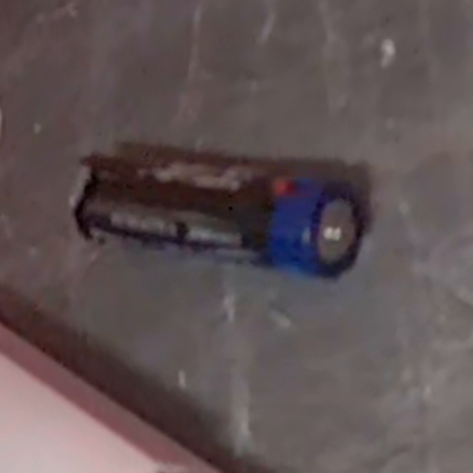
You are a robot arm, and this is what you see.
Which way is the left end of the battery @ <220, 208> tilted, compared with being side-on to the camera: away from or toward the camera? away
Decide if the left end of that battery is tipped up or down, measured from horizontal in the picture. up
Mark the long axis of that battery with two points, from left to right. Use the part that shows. <76, 181> and <362, 235>
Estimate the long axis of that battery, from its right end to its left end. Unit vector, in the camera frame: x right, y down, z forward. [-0.74, -0.13, 0.66]
